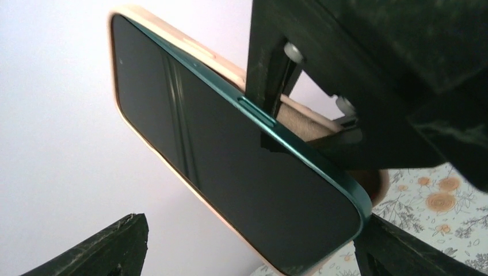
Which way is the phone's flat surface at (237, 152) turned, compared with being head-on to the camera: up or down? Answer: down
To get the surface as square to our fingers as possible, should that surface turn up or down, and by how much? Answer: turn it up by 8°
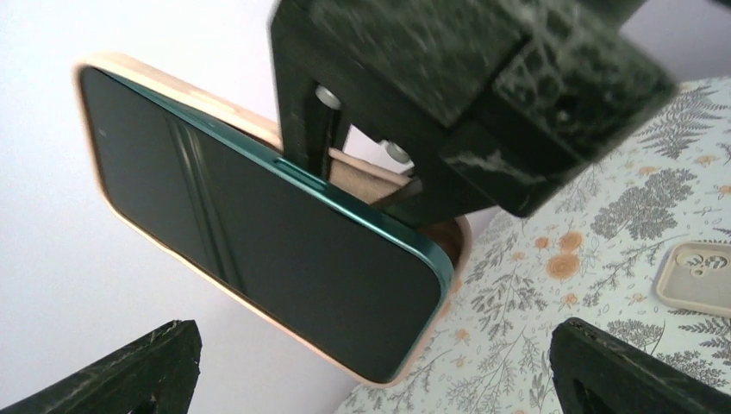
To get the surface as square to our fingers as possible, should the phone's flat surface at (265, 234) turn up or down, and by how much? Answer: turn it up by 6°
